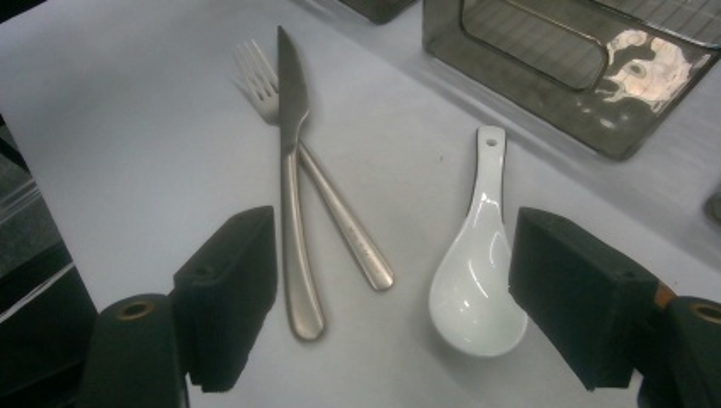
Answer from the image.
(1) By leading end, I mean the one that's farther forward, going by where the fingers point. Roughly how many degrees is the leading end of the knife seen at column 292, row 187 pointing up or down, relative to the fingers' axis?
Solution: Up by 45°
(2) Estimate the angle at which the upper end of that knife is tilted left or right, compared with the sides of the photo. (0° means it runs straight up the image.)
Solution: Left by 2°
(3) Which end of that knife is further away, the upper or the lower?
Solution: The upper end
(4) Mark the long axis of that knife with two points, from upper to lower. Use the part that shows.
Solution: column 288, row 28 and column 297, row 341
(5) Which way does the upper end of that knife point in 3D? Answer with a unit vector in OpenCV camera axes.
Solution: x=-0.11, y=-0.89, z=0.45
